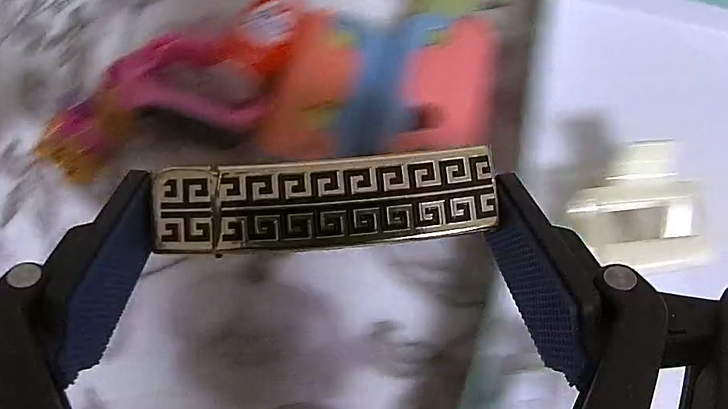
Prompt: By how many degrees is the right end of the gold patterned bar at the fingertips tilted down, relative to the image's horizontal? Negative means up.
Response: -7

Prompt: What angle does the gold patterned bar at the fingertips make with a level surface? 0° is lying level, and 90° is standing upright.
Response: 10 degrees.

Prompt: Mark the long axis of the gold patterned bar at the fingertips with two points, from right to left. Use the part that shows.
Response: 494,178 and 152,219

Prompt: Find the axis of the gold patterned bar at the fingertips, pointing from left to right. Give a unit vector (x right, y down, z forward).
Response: (0.99, -0.13, 0.11)

